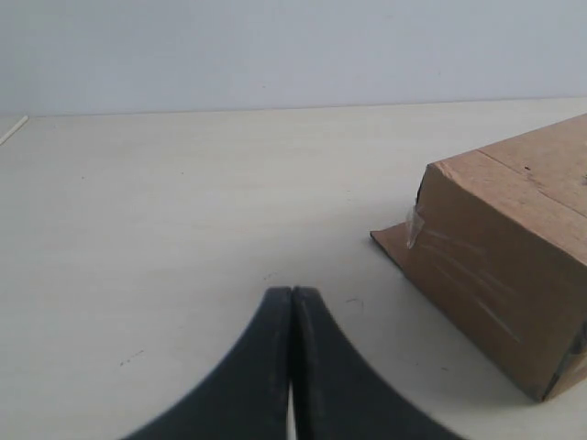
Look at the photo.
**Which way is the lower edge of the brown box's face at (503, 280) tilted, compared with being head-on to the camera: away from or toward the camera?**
Away

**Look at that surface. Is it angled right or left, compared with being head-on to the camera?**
Left

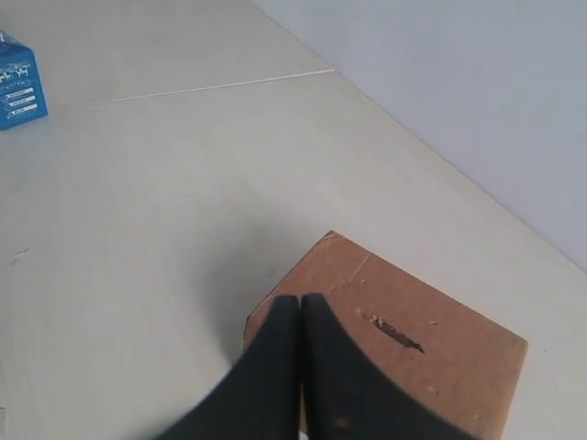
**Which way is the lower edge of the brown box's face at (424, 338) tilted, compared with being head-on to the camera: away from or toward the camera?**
Toward

